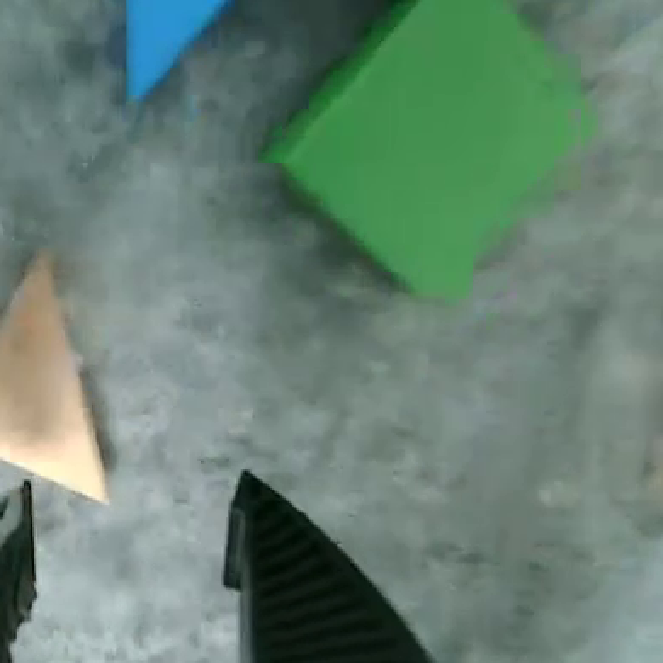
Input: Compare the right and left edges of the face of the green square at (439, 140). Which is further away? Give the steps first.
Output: Normal (right, down, forward): x=0.29, y=0.45, z=-0.84
Result: the right edge
